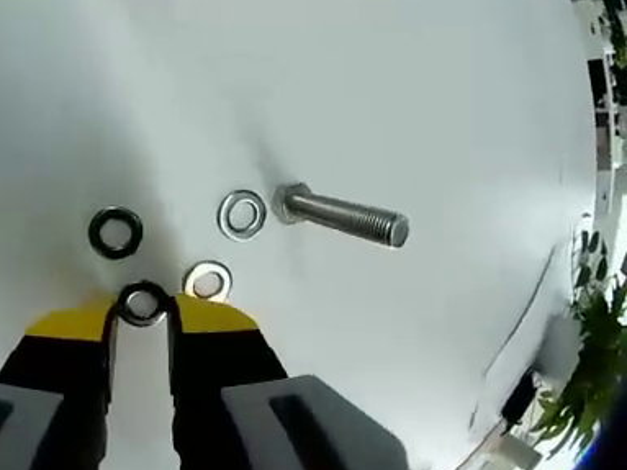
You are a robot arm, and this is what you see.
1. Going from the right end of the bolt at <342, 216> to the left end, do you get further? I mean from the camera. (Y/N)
Y
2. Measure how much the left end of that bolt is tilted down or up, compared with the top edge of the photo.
15° up
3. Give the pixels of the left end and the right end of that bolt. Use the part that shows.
<274, 197> and <408, 233>
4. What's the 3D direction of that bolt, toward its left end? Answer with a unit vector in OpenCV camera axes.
(-0.55, -0.22, 0.80)
